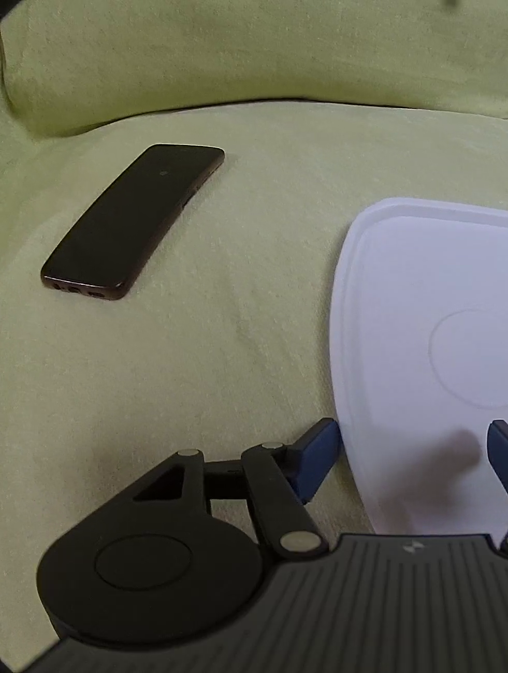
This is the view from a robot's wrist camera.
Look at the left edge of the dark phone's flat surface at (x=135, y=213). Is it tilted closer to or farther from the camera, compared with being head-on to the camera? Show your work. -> Normal (right, down, forward): x=-0.10, y=-0.56, z=-0.82
Result: Farther
